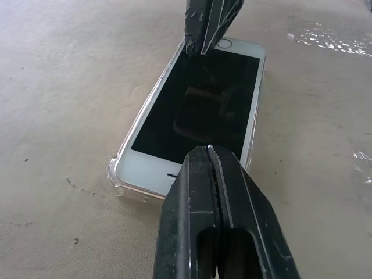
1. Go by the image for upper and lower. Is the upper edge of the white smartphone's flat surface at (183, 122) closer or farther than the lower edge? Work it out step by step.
Normal (right, down, forward): (0.03, -0.55, -0.83)
Result: Farther.
